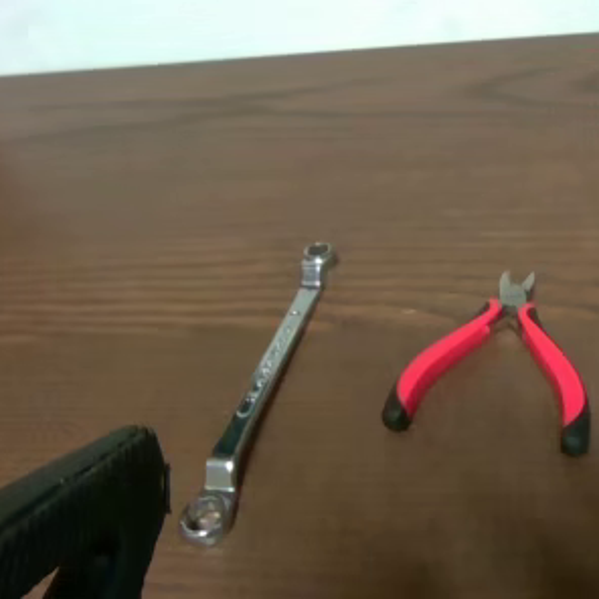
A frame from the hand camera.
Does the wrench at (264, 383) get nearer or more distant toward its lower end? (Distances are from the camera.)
nearer
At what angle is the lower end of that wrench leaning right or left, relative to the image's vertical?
25° left
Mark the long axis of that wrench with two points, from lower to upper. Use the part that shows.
(190, 542) and (329, 245)
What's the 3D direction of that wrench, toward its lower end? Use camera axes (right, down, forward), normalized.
x=-0.31, y=0.68, z=-0.66
